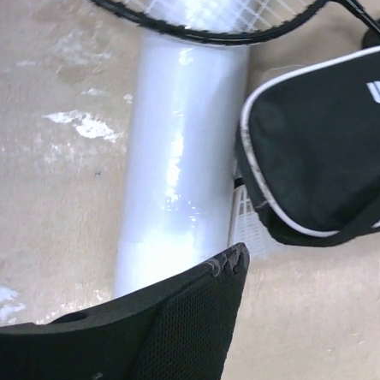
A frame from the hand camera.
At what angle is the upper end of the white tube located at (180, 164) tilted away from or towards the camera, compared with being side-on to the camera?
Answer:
6 degrees towards
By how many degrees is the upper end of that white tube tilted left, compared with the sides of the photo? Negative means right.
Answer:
-4
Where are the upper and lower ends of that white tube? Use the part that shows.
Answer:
(190, 31) and (170, 295)
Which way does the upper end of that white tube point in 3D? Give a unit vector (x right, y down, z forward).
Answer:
(0.07, -0.99, -0.15)
